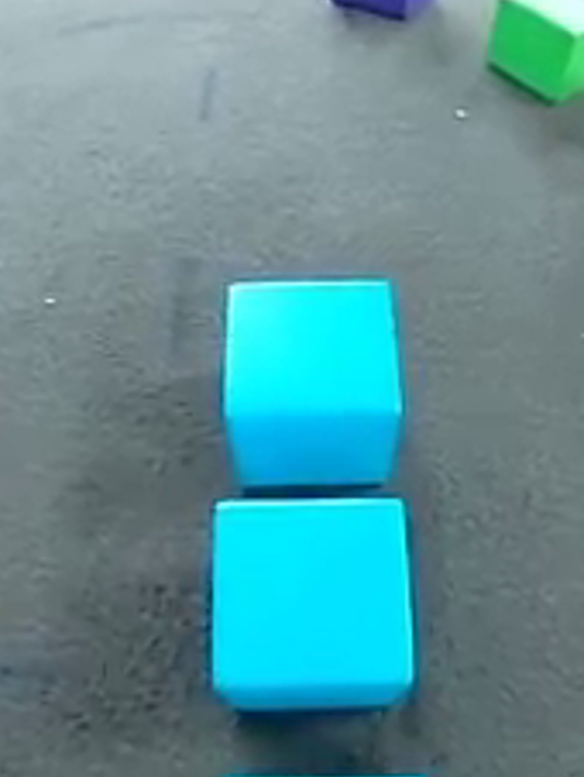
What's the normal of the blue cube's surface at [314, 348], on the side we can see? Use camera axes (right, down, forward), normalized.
[-0.03, -0.51, -0.86]

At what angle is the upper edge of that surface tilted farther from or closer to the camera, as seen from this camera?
Farther by 34 degrees

